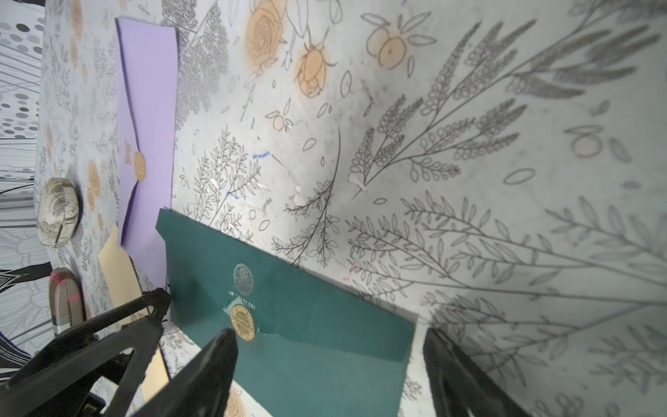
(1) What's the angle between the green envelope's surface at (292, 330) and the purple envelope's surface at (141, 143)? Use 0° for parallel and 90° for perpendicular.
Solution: 0°
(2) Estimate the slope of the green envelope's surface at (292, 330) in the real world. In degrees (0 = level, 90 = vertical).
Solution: 0°
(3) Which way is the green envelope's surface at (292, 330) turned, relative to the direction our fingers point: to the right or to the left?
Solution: left
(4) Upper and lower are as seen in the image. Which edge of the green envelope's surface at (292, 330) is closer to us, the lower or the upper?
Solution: upper
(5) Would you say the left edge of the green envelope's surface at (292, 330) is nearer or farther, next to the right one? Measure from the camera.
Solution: farther
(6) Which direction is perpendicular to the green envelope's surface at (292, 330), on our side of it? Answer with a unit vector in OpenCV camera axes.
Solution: [-0.52, 0.14, -0.84]
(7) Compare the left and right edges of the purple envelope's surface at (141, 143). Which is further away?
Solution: left
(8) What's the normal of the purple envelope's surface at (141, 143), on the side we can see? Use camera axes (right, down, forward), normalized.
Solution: [-0.51, 0.14, -0.85]
